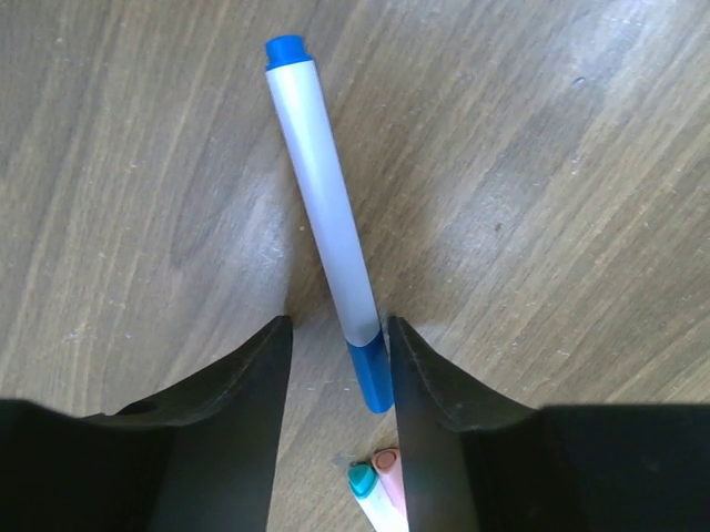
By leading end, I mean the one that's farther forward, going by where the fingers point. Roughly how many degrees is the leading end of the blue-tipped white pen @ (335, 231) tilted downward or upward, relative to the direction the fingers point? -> 64° up
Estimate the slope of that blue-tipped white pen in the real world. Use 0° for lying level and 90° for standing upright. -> 0°
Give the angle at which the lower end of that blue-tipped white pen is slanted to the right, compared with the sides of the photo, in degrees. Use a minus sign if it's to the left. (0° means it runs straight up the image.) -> 15
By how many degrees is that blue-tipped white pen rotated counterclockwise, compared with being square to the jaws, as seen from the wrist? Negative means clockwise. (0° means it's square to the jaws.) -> 15
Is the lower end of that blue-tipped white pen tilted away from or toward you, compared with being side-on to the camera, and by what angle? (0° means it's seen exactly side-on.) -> 21° away
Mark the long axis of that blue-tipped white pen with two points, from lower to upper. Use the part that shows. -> (384, 411) and (281, 36)
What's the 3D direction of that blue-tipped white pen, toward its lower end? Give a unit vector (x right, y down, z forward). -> [0.24, 0.89, 0.38]
